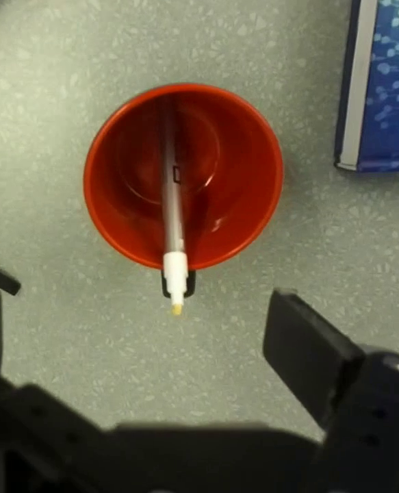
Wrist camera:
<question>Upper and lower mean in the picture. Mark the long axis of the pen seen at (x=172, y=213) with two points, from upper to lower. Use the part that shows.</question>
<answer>(x=167, y=109) and (x=177, y=315)</answer>
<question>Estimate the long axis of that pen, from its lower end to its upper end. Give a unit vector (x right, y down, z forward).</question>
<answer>x=-0.06, y=-0.90, z=0.43</answer>
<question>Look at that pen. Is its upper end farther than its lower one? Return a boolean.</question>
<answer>True</answer>
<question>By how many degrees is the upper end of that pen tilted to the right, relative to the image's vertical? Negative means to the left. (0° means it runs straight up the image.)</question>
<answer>-3</answer>
